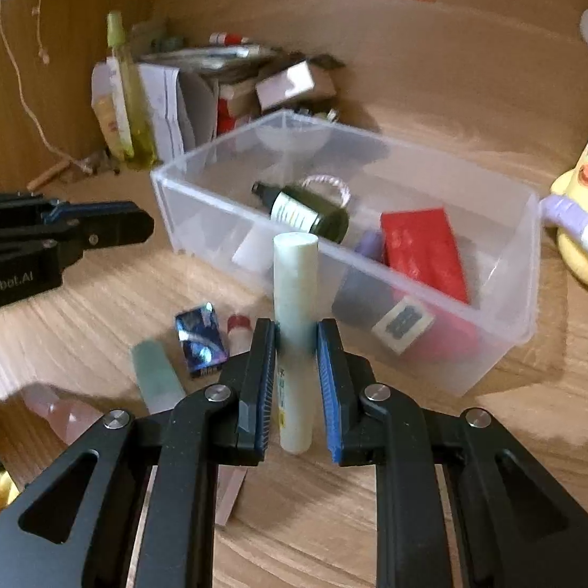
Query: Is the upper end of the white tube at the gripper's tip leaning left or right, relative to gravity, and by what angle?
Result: 0 degrees.
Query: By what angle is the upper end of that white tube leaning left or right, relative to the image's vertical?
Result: 1 degree left.
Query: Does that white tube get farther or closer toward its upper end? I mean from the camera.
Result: Closer.
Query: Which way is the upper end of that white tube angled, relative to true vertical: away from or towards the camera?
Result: Away from the camera.
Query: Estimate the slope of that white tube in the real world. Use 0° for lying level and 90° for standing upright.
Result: 67 degrees.
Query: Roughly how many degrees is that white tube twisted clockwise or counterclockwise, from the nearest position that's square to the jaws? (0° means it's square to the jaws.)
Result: 1 degree counterclockwise.
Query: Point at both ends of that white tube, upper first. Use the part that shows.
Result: column 295, row 232 and column 297, row 453
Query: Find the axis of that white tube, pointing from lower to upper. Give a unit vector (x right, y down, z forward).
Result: [-0.01, -0.90, -0.43]
